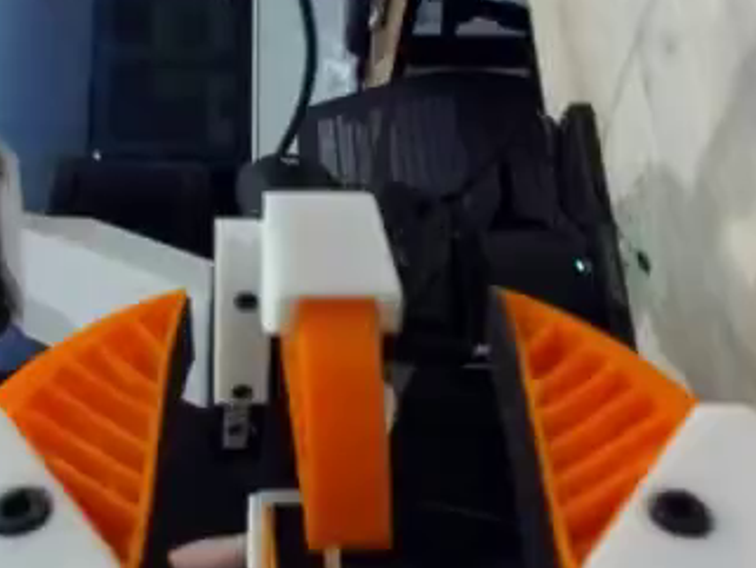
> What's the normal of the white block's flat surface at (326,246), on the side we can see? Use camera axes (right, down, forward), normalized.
[0.06, -0.82, -0.58]
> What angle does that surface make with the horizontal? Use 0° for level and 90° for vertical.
90°
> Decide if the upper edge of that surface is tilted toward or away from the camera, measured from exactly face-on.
away from the camera
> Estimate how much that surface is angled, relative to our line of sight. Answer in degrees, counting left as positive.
-3
